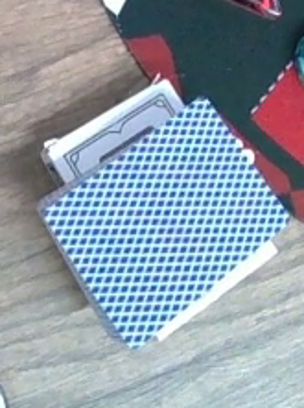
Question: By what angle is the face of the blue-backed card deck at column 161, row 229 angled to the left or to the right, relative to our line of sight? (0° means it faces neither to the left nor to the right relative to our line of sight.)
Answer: 18° right

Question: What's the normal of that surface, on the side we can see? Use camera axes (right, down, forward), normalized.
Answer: [0.30, -0.01, -0.96]

